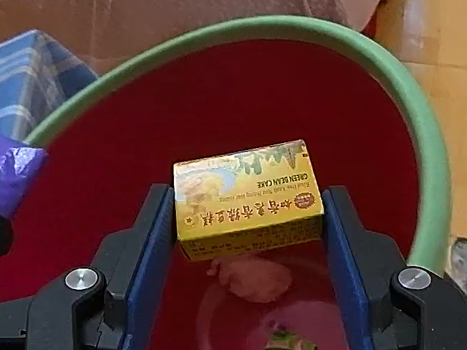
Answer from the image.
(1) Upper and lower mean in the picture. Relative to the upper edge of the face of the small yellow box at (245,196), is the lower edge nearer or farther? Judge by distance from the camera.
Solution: nearer
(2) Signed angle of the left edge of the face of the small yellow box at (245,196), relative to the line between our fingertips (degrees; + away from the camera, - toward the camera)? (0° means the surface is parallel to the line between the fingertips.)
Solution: 7
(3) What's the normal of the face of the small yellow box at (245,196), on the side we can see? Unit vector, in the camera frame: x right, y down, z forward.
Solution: x=-0.15, y=-0.52, z=-0.84
